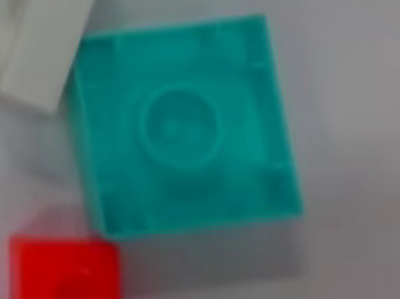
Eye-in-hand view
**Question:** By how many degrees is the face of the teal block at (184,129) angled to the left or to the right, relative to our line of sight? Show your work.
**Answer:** Normal (right, down, forward): x=0.30, y=0.01, z=-0.95
Result: 17° right

